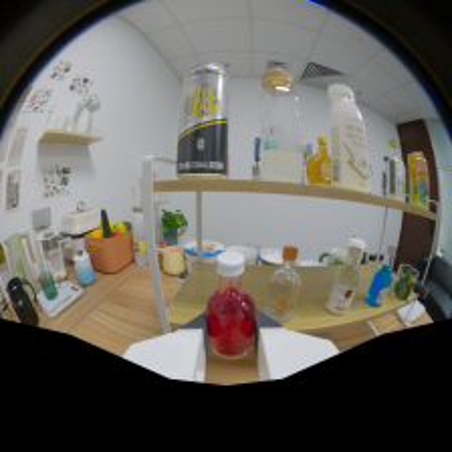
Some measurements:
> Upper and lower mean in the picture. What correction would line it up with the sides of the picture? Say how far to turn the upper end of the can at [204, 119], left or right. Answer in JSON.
{"turn": "left", "degrees": 3}
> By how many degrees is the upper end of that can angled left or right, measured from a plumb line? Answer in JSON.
{"direction": "none", "degrees": 0}
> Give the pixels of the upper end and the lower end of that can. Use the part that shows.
[208, 63] and [202, 178]
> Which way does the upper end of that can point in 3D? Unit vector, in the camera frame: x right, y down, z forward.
[0.02, -0.97, -0.22]
